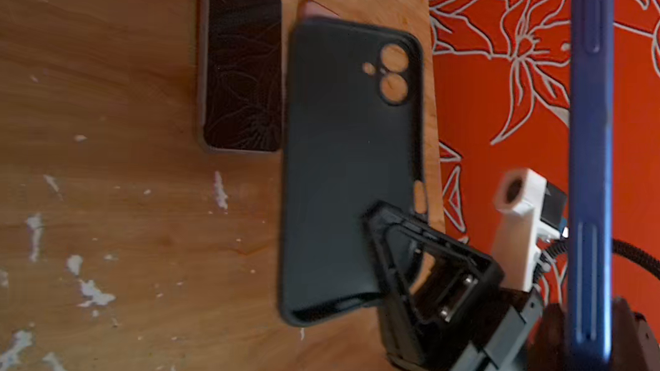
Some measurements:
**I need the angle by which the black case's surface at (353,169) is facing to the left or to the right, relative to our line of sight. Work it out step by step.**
Normal (right, down, forward): x=0.46, y=0.01, z=-0.89
Result: 30 degrees right

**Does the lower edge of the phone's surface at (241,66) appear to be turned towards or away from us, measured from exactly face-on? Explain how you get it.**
Normal (right, down, forward): x=0.77, y=-0.12, z=-0.62
Result: Towards

